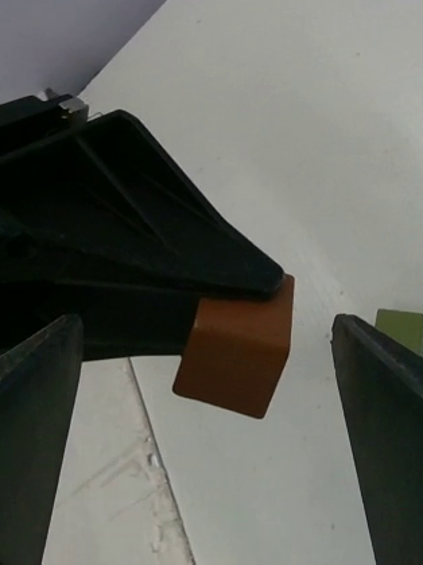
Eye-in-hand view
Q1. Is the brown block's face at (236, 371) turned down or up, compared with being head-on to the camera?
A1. Down.

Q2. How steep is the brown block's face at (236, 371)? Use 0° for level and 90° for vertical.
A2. 55°.

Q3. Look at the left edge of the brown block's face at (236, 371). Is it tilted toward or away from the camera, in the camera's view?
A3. Away.

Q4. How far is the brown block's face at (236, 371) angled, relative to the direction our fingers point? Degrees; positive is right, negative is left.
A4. -9

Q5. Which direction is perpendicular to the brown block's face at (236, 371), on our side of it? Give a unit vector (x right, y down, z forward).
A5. x=-0.15, y=0.52, z=-0.84

